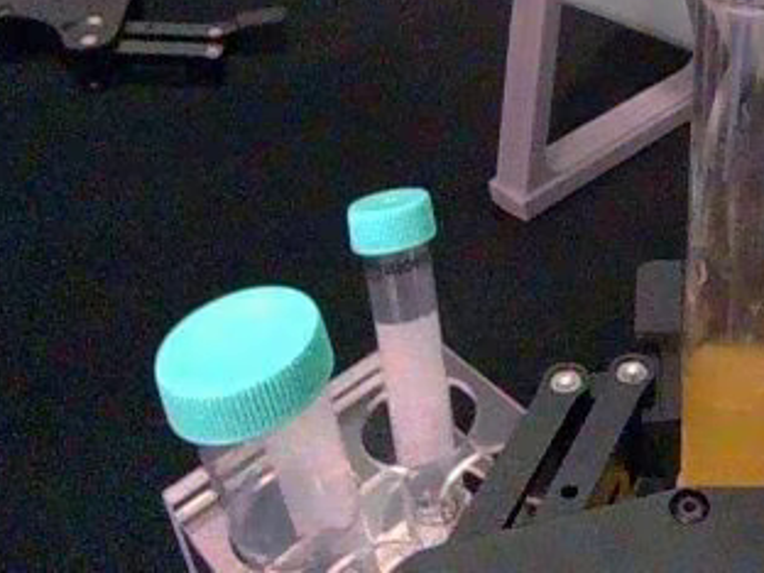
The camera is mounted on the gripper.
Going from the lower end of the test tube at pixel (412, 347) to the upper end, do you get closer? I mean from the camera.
Yes

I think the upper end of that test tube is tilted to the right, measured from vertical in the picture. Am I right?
No

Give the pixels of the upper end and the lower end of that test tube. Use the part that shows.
(388, 190) and (438, 518)

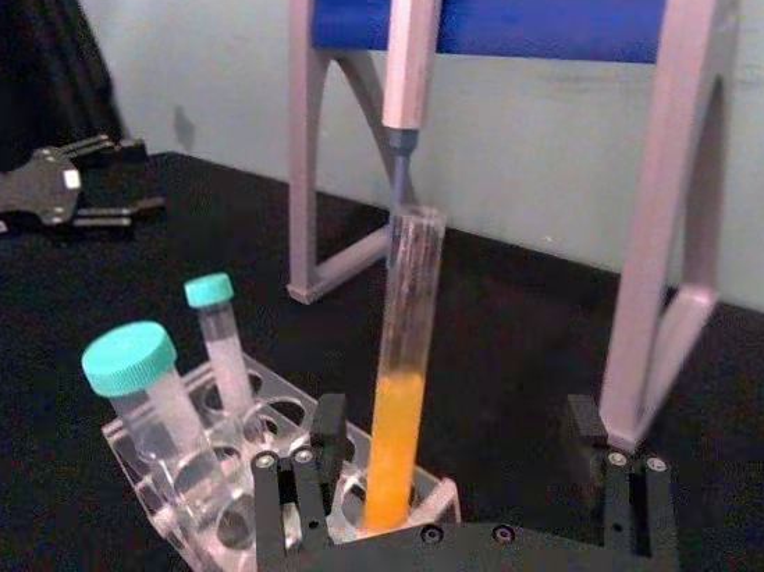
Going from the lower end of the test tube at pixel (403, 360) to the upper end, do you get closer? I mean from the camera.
Yes

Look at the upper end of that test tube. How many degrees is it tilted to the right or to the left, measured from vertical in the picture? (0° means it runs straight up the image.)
7 deg to the right

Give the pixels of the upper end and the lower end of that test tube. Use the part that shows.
(423, 206) and (382, 533)

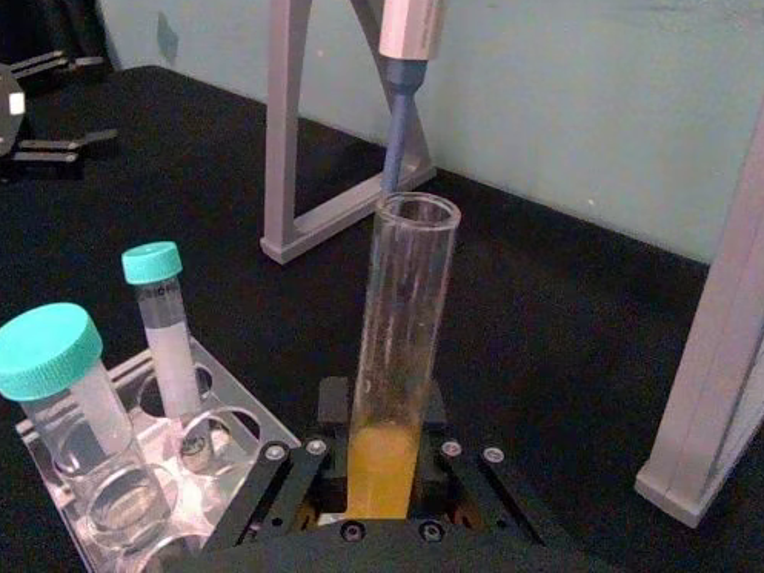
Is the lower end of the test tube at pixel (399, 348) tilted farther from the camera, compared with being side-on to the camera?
Yes

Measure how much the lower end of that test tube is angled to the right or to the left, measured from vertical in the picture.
7 deg to the left

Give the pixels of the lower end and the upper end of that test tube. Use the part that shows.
(378, 522) and (417, 192)

